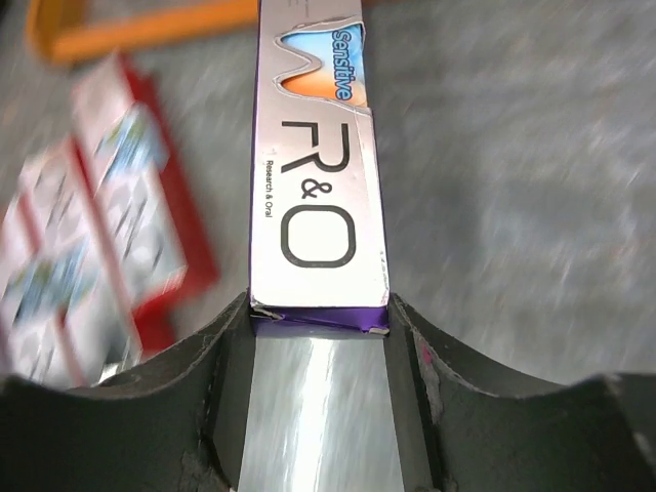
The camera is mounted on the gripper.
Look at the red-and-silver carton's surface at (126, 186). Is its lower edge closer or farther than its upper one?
Closer.

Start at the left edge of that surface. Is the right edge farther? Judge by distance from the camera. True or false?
False.

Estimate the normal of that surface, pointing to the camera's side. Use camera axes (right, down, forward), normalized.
[-0.30, -0.20, -0.93]

